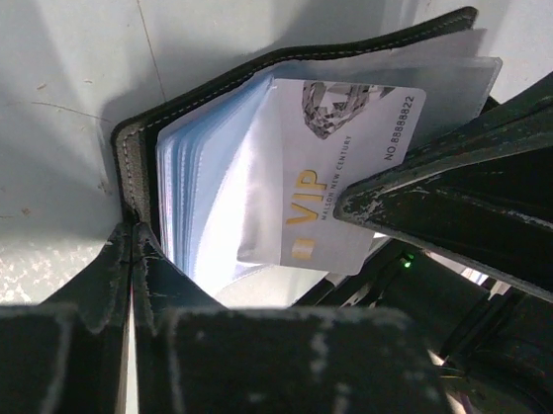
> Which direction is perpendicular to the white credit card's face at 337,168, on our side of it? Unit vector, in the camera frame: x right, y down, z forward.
[0.07, 0.60, -0.80]
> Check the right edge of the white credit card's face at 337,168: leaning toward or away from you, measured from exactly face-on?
away from me
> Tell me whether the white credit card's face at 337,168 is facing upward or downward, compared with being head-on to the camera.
downward
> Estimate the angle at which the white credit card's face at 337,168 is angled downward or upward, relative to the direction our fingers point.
16 degrees upward
